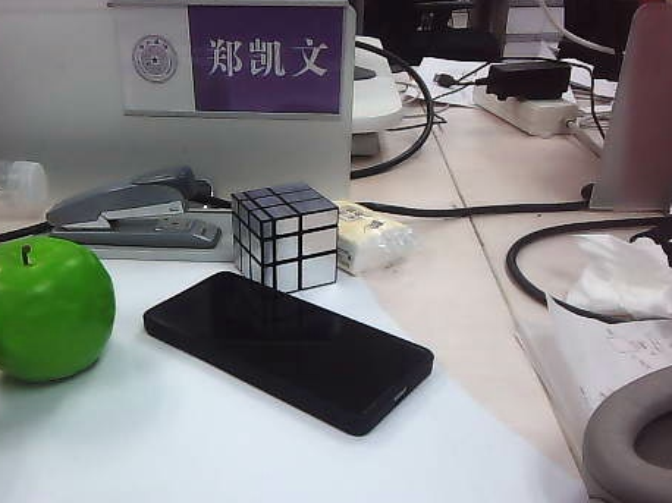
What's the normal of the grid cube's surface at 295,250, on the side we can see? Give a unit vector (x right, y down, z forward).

(0.46, 0.39, -0.80)

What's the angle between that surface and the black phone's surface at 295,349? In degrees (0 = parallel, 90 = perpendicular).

89°.

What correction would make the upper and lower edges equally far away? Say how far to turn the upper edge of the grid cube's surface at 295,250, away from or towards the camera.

Turn it away from the camera by 25°.

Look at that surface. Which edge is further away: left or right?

Right.

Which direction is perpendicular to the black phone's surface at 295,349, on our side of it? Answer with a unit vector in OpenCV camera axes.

(0.02, -0.89, -0.45)

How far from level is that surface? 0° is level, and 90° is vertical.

1°.

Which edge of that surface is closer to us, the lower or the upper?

Lower.

